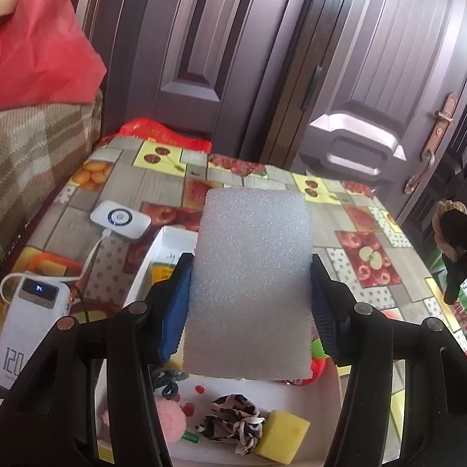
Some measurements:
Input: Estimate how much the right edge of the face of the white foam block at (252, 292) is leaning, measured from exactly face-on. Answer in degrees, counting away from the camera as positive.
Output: 5
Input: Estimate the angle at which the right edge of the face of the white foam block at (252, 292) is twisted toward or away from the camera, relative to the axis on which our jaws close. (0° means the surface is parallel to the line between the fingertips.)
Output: Away by 3°.
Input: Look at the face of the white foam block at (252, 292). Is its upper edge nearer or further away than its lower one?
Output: Further away.
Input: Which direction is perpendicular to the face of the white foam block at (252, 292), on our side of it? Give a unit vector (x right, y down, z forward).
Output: [0.02, -0.38, -0.93]
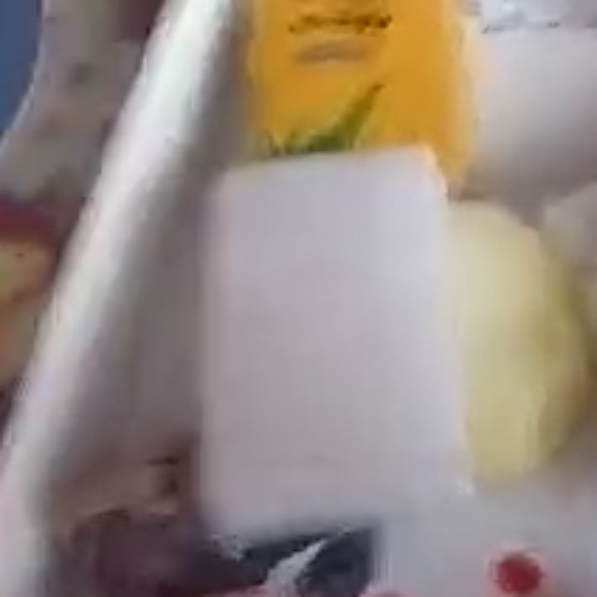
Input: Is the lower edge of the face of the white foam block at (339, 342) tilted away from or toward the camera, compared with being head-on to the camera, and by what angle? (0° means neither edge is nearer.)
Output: Toward by 31°.
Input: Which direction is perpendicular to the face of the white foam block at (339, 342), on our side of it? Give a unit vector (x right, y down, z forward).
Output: [-0.12, -0.53, -0.84]
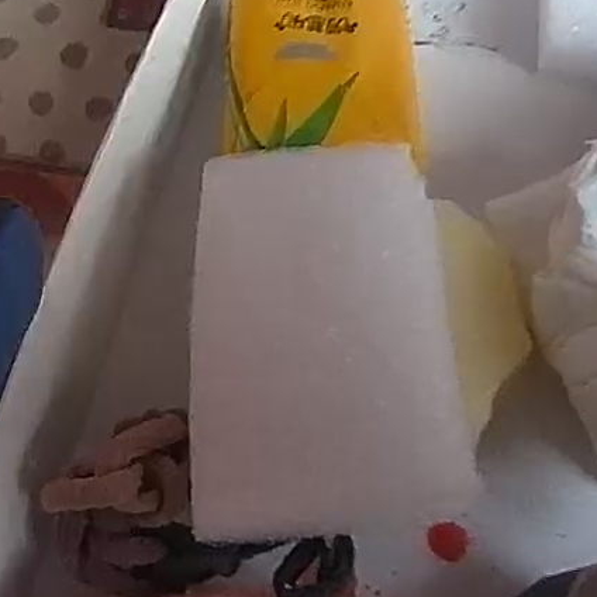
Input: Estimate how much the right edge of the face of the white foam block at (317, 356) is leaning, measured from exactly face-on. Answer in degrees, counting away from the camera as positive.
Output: 2
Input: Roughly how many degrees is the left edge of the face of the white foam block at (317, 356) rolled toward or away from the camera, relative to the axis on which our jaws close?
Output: Toward by 3°.
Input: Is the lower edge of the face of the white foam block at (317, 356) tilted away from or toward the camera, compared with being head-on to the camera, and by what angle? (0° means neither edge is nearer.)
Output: Toward by 20°.
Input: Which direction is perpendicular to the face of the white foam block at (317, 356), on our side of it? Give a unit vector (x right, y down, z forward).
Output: [0.02, -0.41, -0.91]
